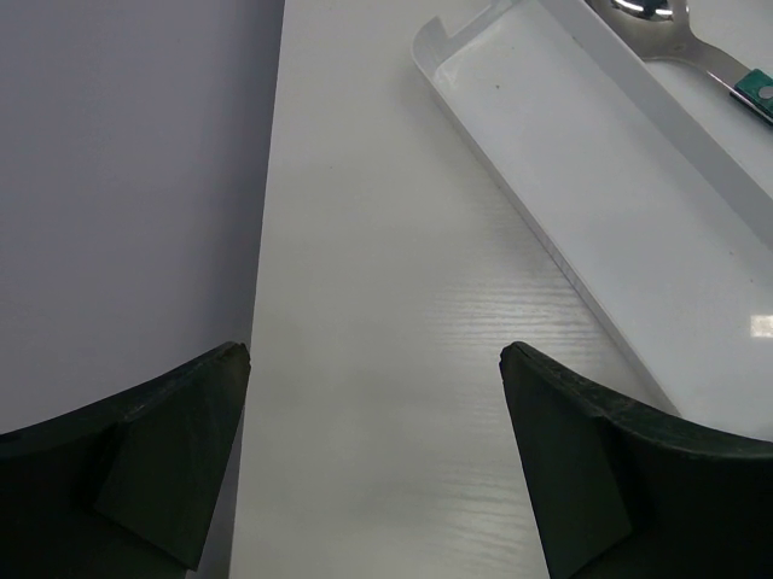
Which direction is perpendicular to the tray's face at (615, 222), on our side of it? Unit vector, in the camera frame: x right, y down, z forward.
(-0.36, -0.16, -0.92)
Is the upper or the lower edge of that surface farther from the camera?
The upper edge
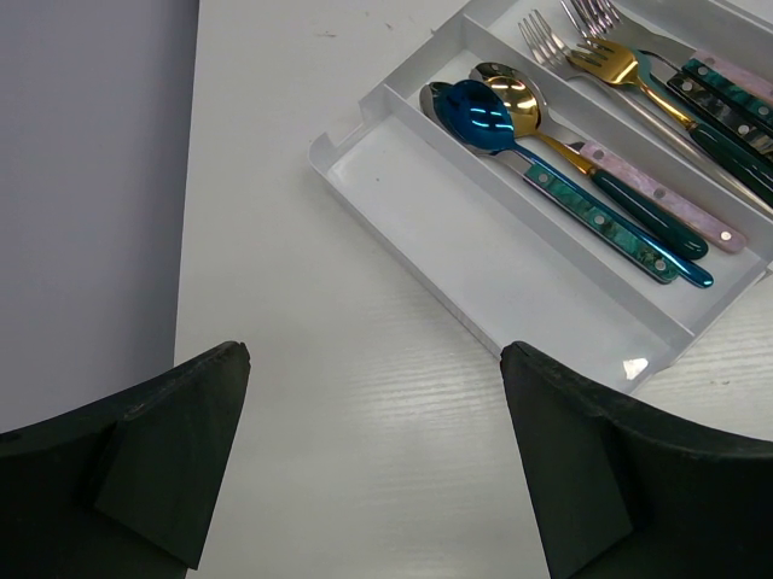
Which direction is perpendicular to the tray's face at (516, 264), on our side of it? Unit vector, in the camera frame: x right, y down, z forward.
(-0.23, -0.26, -0.94)
